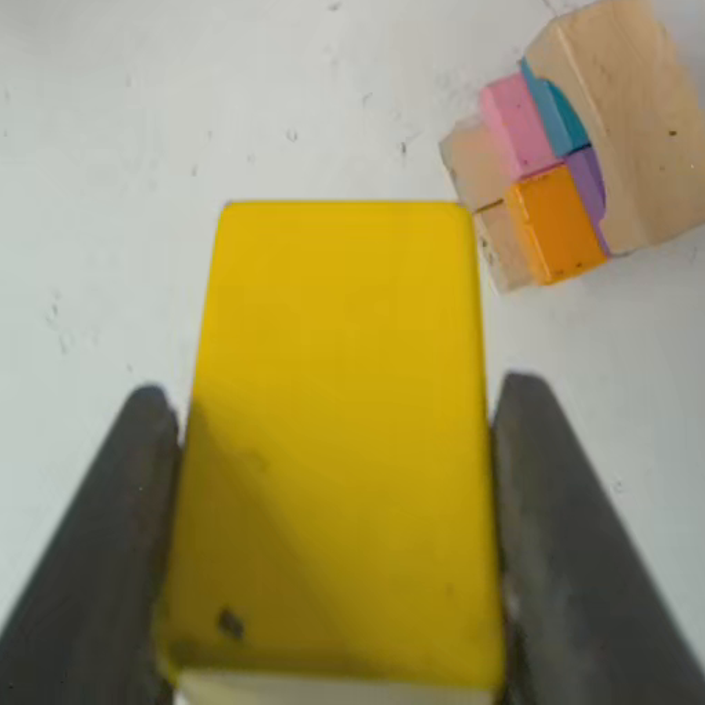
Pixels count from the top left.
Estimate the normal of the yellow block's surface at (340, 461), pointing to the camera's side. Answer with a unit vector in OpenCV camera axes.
[-0.06, -0.42, -0.91]

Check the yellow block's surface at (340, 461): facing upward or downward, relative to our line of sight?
up

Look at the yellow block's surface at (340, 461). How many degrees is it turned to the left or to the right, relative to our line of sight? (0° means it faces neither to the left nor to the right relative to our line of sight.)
4° left

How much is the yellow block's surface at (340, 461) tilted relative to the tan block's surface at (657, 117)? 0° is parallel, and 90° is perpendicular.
33°

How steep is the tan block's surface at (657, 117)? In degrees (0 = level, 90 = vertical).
6°

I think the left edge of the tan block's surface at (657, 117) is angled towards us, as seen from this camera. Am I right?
yes

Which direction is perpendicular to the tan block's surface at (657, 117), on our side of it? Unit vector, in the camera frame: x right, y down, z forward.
[0.24, 0.06, -0.97]

